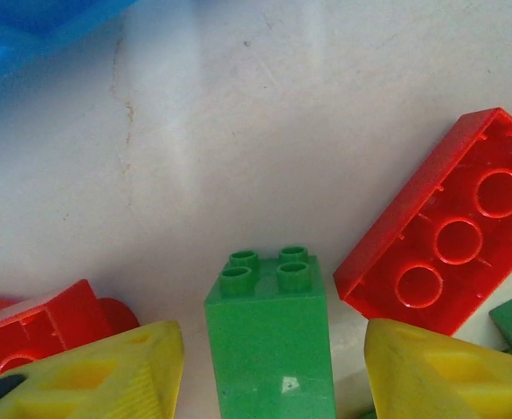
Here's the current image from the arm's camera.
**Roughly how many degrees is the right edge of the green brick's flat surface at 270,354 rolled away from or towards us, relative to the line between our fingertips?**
towards by 4°

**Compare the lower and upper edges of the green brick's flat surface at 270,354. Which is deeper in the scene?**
lower

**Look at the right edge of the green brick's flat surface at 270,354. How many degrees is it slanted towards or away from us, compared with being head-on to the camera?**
towards by 5°

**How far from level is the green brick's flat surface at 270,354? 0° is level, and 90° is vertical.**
4°

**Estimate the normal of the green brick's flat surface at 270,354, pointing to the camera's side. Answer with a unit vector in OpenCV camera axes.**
[-0.11, 0.11, -0.99]

